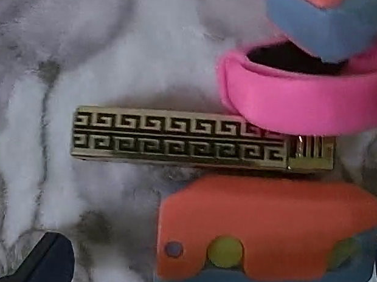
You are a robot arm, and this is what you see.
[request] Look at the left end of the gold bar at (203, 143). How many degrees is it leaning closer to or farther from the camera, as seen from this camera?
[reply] closer by 3°
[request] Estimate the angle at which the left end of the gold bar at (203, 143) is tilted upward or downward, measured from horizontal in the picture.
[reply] up by 6°
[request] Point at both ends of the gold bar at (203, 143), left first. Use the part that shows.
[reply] (71, 127) and (336, 157)
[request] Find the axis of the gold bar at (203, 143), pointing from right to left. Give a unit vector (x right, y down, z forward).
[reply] [-0.99, -0.11, 0.00]
